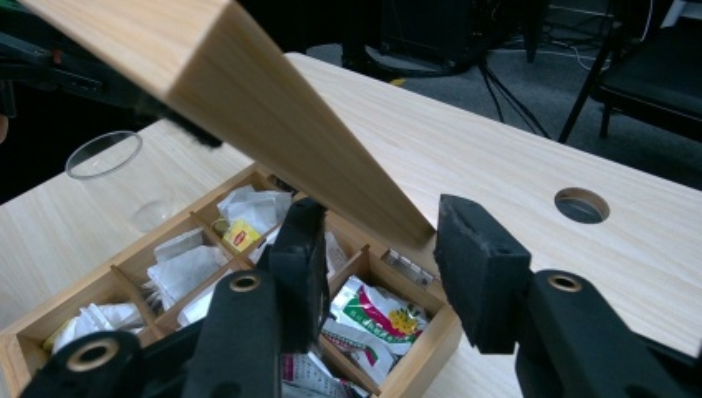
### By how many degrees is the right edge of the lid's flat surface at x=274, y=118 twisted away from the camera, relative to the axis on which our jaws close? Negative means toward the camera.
40

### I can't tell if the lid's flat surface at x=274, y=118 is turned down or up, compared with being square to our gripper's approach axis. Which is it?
Down

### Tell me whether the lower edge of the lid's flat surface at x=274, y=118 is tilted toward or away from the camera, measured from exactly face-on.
Away

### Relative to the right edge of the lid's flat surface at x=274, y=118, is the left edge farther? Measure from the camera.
No

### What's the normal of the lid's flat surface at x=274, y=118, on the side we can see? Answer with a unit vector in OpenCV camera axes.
(0.65, 0.46, -0.61)

